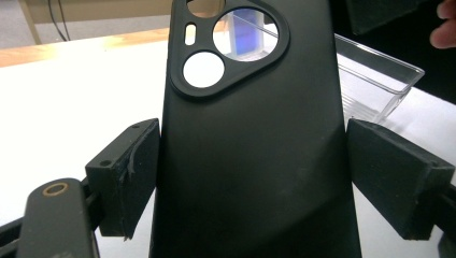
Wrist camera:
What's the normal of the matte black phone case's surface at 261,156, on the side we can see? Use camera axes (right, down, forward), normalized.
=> [-0.05, -0.21, -0.98]
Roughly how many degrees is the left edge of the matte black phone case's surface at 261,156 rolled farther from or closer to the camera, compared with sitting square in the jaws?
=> 3 deg farther
